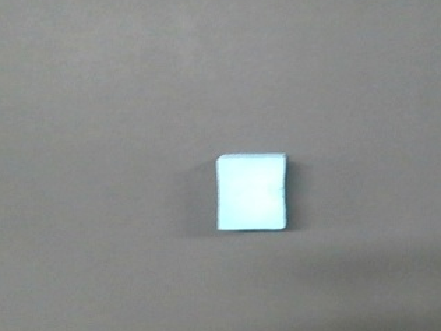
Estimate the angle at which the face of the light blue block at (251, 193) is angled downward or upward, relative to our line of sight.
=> 7° down
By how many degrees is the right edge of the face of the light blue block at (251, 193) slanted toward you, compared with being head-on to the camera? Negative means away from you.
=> 4
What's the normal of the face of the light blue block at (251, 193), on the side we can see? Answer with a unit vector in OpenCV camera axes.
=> x=-0.13, y=0.08, z=-0.99
